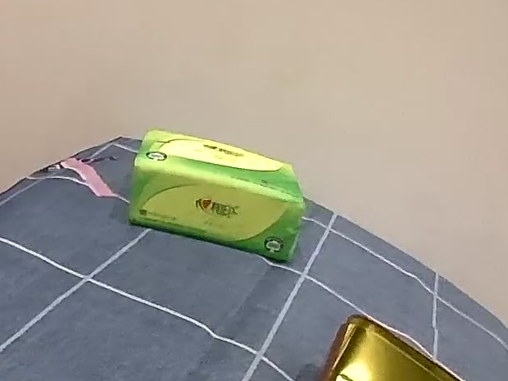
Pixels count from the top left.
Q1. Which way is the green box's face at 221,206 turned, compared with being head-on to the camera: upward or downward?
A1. Down.

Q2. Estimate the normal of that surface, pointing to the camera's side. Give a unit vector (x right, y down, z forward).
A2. (0.04, 0.35, -0.94)

